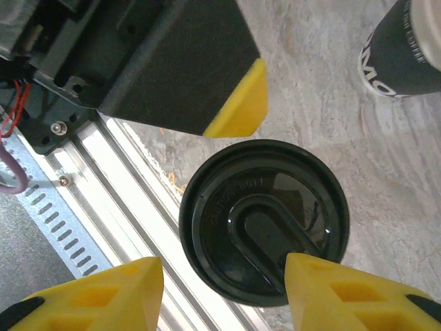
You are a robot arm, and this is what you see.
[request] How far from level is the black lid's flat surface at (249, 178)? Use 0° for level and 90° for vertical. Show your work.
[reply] Normal (right, down, forward): (-0.04, -0.02, -1.00)
Up: (-0.08, 0.04, -1.00)
Result: 4 degrees.
